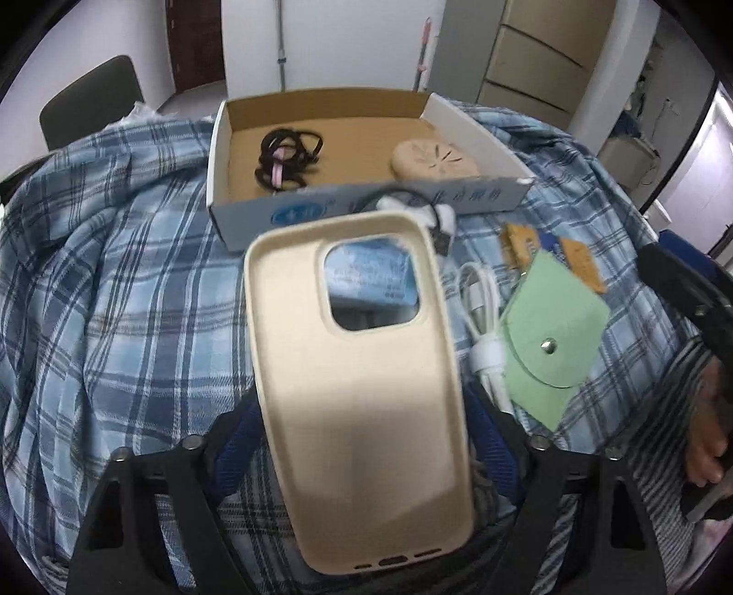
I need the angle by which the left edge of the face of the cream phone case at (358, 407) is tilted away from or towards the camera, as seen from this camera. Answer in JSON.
{"direction": "towards", "degrees": 1}
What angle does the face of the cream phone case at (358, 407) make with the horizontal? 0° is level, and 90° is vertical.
17°.
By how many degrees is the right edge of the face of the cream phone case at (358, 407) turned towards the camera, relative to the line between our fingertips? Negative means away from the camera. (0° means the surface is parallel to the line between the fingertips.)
-2
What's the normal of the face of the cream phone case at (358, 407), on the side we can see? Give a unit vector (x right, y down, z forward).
(0.05, -0.29, -0.96)
